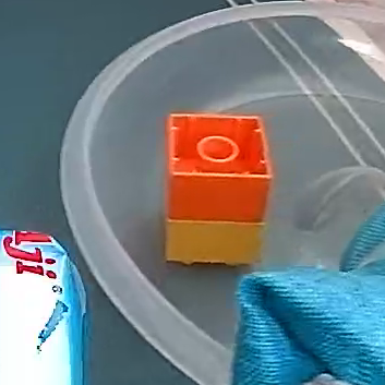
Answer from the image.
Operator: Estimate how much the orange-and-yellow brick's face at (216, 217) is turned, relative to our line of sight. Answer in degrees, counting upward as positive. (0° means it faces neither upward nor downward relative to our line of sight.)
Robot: -43
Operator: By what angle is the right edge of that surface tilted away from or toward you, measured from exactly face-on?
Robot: 3° away
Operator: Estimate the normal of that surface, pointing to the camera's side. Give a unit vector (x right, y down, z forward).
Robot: (0.02, 0.66, -0.75)
